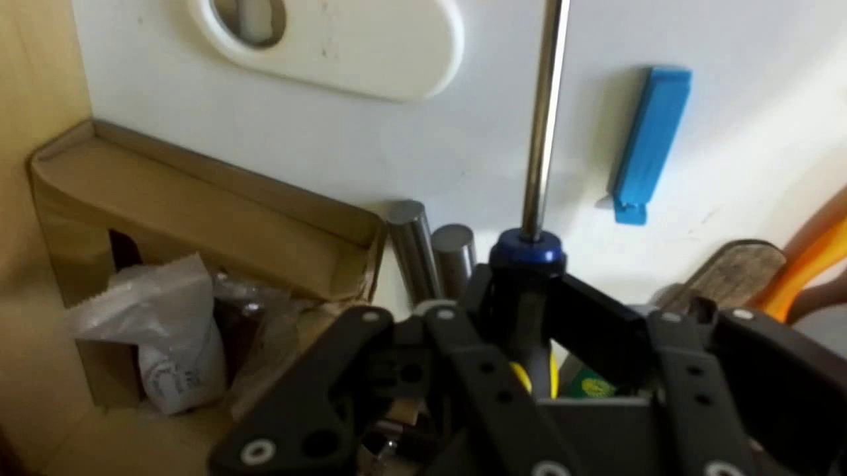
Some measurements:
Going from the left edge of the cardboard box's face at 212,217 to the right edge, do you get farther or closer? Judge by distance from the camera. Farther
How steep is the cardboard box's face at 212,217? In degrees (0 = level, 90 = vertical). 87 deg
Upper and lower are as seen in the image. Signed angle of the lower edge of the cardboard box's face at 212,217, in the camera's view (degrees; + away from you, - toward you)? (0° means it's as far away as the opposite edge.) -47
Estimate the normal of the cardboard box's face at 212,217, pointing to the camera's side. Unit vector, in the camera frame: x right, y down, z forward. (0.37, -0.70, -0.61)
